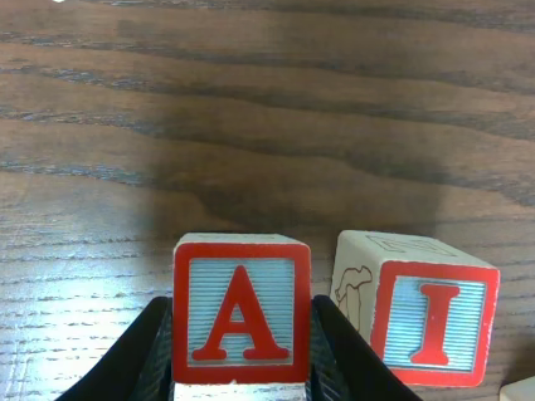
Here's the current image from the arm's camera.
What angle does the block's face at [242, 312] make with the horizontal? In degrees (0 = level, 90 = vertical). 10 deg
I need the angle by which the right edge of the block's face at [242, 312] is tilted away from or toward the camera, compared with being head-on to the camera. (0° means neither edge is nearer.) away from the camera by 6 deg
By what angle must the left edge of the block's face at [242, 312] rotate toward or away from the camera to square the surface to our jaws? turn it away from the camera by 5 deg
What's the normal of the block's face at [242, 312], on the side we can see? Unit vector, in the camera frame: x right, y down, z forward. (0.16, -0.02, -0.99)
